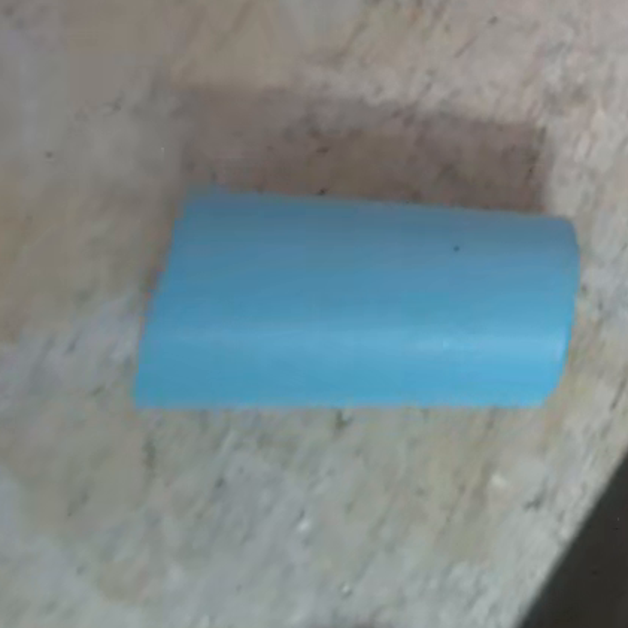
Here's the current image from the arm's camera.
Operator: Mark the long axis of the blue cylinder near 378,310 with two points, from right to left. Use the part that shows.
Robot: 576,313 and 148,307
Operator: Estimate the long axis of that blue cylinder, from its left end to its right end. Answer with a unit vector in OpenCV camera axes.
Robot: x=0.99, y=0.11, z=0.04
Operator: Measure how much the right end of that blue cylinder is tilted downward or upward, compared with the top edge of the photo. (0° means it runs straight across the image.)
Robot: Down by 1 deg.
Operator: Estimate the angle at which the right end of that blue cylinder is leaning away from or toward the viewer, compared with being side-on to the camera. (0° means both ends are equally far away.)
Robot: Away by 5 deg.
